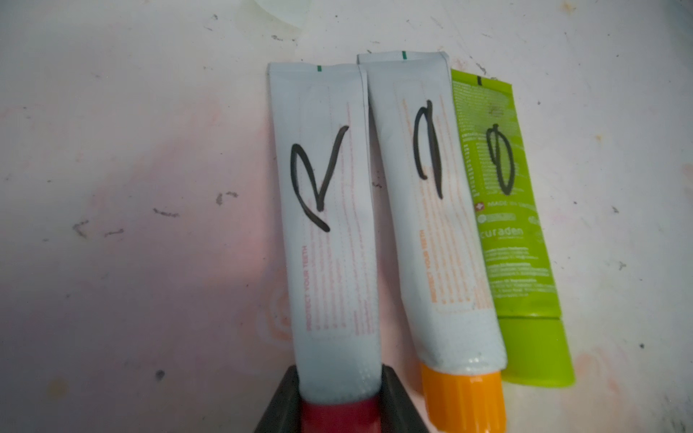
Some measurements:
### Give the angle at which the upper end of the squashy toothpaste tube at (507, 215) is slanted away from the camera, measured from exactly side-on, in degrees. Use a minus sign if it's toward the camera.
27

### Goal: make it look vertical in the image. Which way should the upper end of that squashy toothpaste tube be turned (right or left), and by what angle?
Turn it 11 deg right

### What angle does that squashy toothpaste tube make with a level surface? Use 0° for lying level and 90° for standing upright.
8 deg

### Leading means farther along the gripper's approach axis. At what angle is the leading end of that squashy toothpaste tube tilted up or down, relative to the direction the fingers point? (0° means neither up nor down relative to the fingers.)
42 deg up

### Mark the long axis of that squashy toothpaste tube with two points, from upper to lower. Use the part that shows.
(475, 59) and (541, 386)

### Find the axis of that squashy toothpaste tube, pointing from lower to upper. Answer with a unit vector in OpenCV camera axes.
(0.04, -0.91, 0.41)

